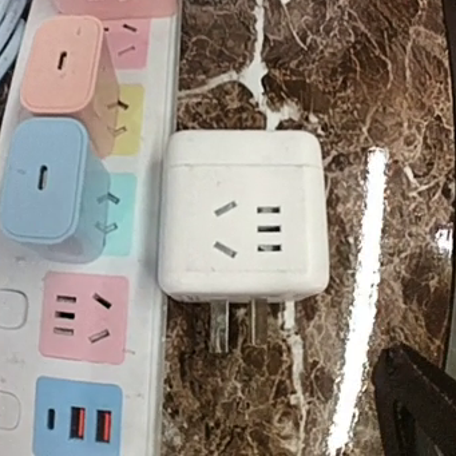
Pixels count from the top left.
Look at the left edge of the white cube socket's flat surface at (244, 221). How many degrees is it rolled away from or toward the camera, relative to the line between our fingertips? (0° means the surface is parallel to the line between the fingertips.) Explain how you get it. Normal (right, down, forward): (0.04, -0.21, -0.98)
Line between the fingertips: (1.00, -0.03, 0.08)
Result: 2° away
